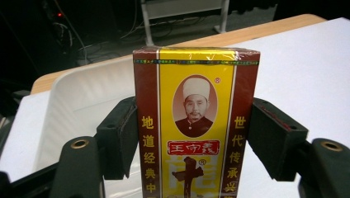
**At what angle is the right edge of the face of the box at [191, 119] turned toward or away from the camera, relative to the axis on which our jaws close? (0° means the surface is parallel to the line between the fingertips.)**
0 degrees

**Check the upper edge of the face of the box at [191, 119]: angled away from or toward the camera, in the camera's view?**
Toward the camera

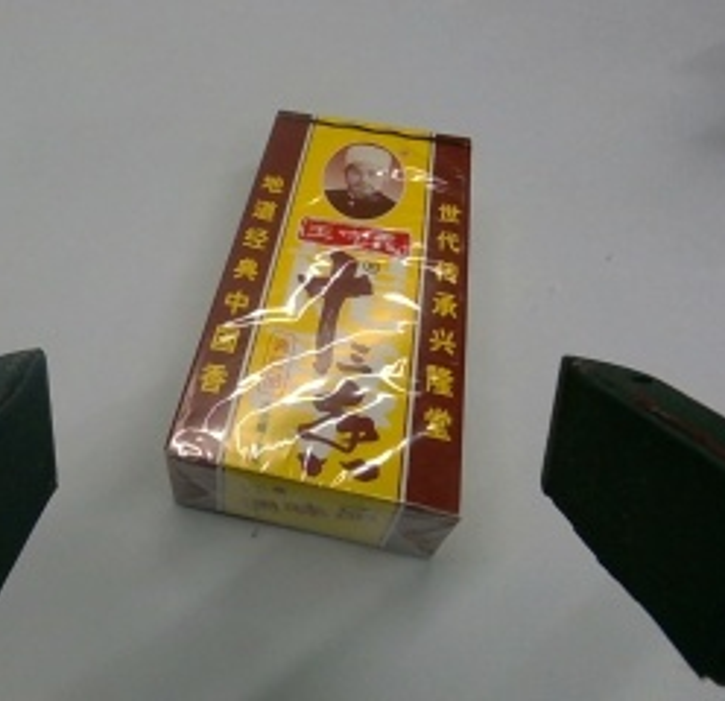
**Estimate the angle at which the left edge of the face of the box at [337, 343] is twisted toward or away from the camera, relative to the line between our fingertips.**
0 degrees

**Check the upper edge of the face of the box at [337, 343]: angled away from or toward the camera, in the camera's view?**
Away from the camera

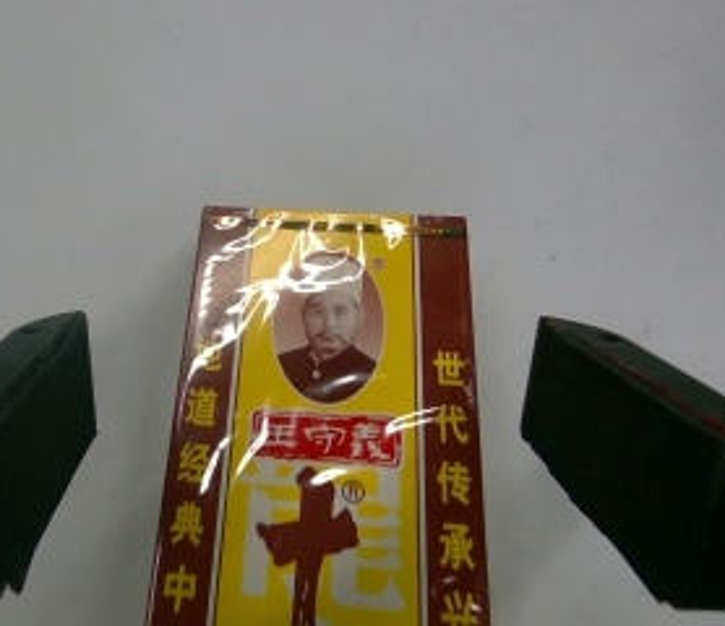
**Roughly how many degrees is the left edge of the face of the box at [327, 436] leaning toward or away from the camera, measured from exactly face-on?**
Toward the camera by 4 degrees

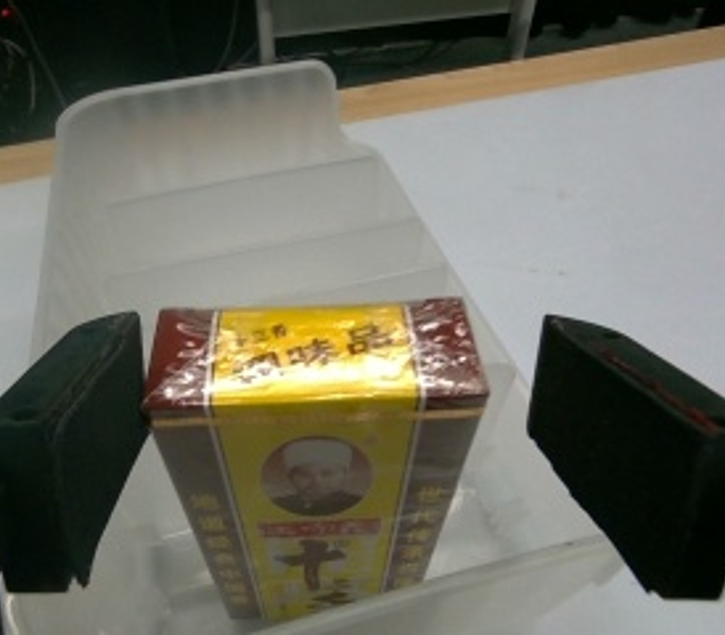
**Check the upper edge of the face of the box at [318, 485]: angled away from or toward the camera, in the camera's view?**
Toward the camera

